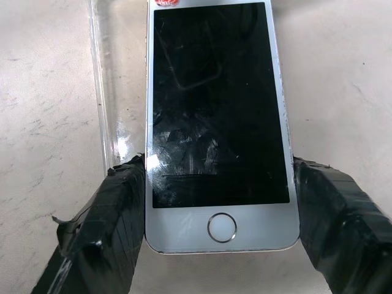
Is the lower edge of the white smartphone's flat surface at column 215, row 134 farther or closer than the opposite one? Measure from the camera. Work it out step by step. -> Normal (right, down, forward): x=-0.05, y=-0.23, z=-0.97
Result: closer
